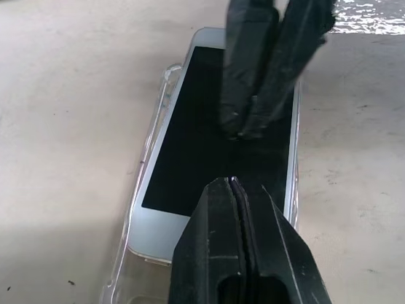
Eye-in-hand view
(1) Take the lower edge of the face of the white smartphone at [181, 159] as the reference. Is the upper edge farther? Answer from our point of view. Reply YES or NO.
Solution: YES
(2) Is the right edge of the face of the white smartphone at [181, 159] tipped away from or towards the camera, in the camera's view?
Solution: Towards
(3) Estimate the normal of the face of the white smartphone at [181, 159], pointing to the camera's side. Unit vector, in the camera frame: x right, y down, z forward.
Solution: [-0.08, -0.63, -0.78]
